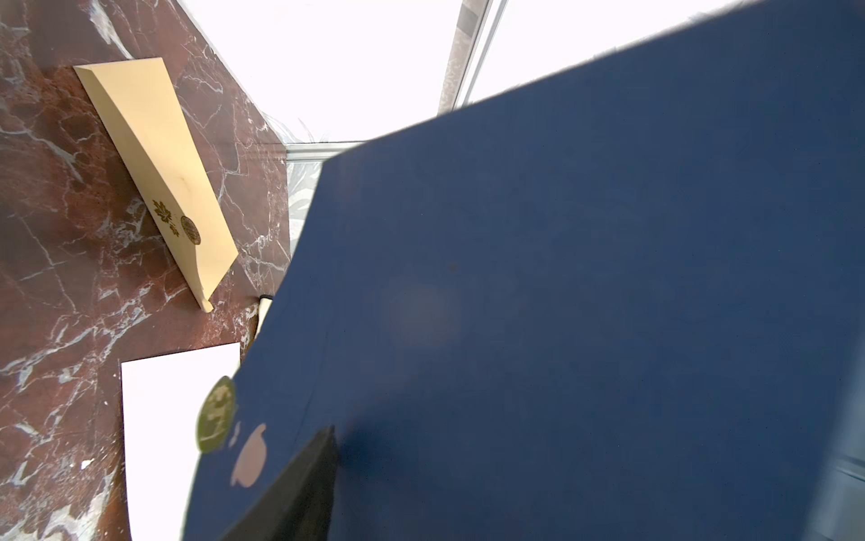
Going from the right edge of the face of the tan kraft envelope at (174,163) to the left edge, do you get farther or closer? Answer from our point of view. Closer.
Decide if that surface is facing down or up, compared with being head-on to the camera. Up.
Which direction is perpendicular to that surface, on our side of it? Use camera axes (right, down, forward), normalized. (0.99, -0.07, 0.13)
